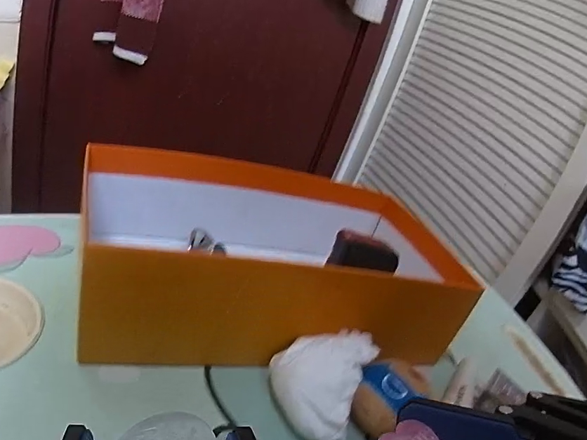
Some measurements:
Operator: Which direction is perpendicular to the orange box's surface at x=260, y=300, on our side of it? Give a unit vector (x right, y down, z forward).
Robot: (0.36, 0.51, -0.78)
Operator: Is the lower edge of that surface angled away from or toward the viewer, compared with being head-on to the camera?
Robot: away
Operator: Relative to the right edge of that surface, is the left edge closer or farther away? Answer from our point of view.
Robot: closer
